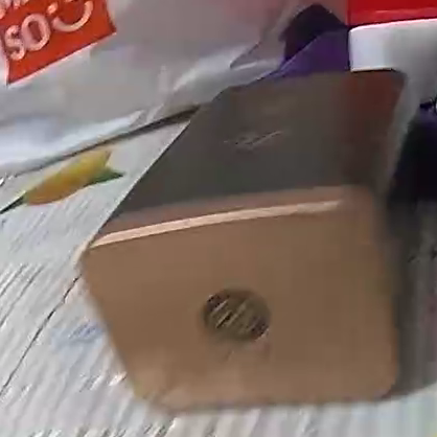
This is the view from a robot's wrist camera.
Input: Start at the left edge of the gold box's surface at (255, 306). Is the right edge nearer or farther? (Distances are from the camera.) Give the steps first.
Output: Normal (right, down, forward): (-0.25, 0.46, -0.85)
Result: nearer
